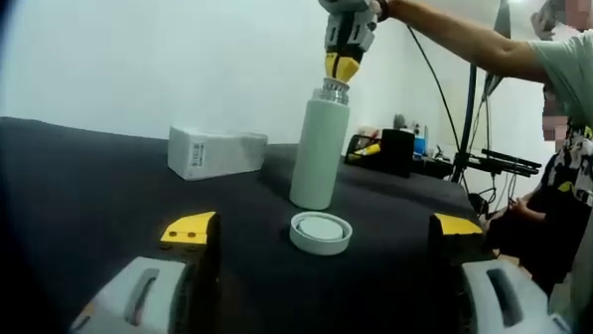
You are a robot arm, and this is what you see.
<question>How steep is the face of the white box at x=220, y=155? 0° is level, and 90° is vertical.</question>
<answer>90 degrees.</answer>
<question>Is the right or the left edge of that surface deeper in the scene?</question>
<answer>The right edge.</answer>
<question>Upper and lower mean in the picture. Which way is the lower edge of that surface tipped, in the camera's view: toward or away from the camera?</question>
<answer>Away.</answer>
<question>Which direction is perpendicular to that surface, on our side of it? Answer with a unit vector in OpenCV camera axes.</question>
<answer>[0.85, 0.27, -0.46]</answer>
